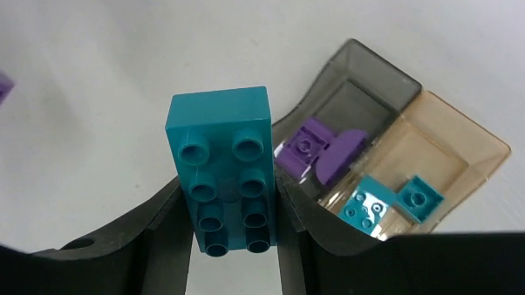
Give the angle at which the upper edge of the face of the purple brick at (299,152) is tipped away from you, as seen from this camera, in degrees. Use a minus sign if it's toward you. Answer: 15
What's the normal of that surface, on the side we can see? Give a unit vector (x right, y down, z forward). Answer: (-0.08, -0.28, -0.96)
